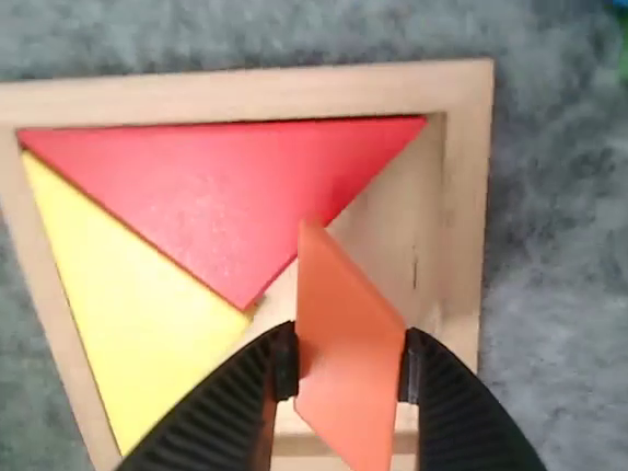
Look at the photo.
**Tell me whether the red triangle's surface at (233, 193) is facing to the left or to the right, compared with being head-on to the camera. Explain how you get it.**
Normal (right, down, forward): (-0.14, 0.34, -0.93)
Result: To the left

